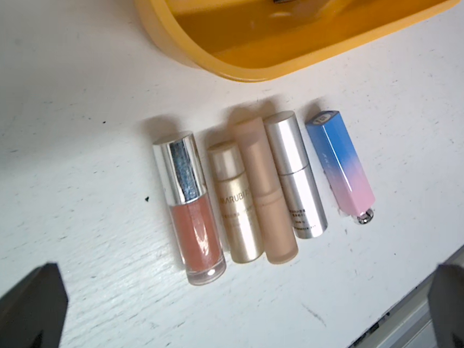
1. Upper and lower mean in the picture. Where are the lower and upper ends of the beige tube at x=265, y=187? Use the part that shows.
x=285, y=262 and x=246, y=120
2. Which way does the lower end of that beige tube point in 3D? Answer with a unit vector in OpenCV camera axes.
x=0.29, y=0.93, z=0.23
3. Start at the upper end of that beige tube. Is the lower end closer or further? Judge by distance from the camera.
further
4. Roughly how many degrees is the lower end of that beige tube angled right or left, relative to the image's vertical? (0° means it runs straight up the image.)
right by 15 degrees
